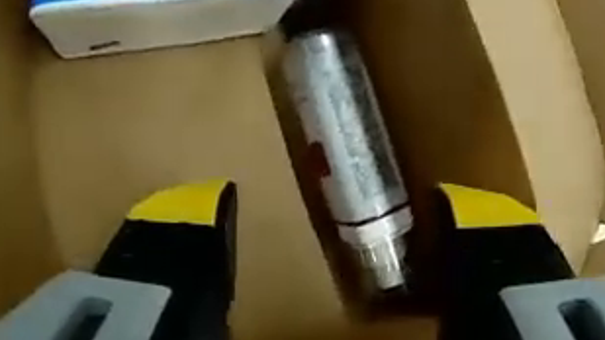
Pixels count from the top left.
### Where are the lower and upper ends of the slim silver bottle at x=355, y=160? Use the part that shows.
x=393, y=288 and x=317, y=30

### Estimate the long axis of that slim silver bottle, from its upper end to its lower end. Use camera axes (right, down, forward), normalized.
x=0.27, y=0.96, z=0.09

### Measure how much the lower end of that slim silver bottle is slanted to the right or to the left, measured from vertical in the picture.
right by 16°

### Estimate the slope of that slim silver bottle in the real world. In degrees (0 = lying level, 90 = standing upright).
2°

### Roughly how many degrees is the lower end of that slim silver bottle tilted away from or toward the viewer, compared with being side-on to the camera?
away by 7°

